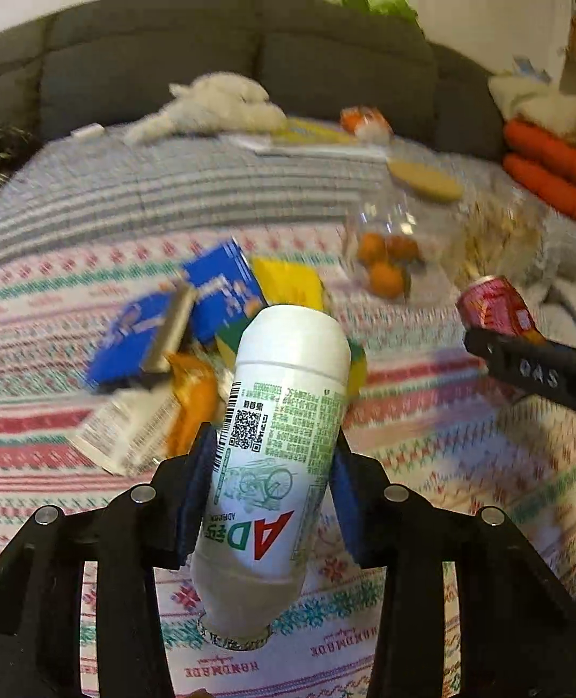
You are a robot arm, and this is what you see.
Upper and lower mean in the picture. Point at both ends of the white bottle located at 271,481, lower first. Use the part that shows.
227,648 and 310,308
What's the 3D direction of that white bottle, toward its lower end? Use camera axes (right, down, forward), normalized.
[-0.22, 0.95, -0.23]
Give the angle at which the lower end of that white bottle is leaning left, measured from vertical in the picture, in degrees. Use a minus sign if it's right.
14
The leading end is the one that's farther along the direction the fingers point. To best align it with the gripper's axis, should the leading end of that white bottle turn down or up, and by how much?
turn it 62° down
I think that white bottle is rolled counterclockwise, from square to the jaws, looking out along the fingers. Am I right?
no
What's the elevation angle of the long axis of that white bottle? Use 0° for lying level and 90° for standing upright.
27°
